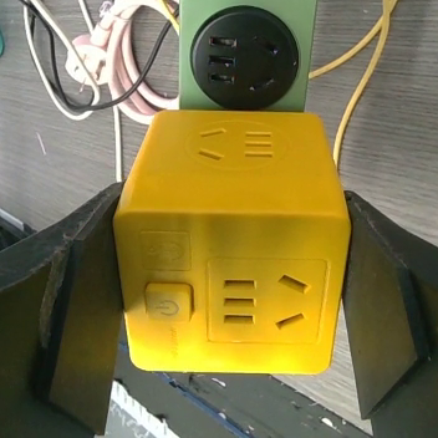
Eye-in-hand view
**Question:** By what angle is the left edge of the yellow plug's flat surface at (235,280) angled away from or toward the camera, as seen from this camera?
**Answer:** 0 degrees

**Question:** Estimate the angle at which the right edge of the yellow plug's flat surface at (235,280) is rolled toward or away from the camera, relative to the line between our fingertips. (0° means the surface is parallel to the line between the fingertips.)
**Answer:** 1 degree away from the camera

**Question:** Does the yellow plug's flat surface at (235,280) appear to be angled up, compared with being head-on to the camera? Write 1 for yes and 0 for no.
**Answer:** 0

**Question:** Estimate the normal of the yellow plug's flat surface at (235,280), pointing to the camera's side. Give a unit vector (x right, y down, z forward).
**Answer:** x=-0.03, y=0.56, z=-0.83

